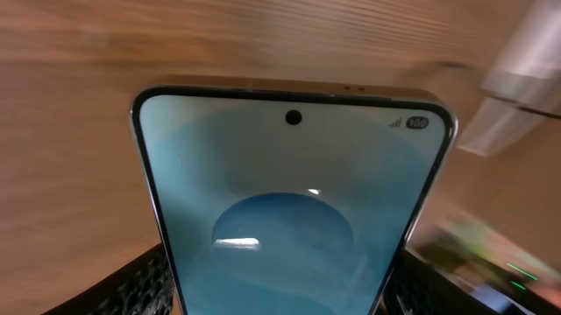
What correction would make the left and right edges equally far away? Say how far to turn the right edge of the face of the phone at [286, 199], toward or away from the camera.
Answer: turn it 1° toward the camera
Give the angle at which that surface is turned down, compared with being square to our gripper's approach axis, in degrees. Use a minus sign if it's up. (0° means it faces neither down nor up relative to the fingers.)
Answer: 4
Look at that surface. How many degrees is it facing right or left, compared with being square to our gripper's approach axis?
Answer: 0°
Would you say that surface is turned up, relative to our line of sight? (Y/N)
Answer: N
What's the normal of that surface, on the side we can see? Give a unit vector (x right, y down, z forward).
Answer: x=-0.01, y=0.51, z=-0.86
